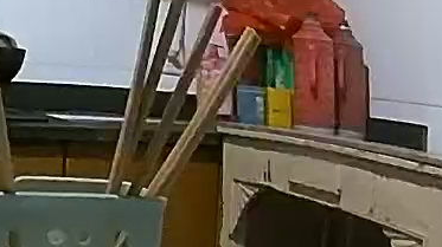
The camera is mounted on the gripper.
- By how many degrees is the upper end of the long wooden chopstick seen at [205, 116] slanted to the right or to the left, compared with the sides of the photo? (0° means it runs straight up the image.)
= 32 degrees right
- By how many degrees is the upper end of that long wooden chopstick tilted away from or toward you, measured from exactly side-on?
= 2 degrees toward
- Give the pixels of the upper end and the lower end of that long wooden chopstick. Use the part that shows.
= [256, 31] and [150, 199]
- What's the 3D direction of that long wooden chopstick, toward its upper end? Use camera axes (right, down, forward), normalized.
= [0.57, -0.82, -0.03]
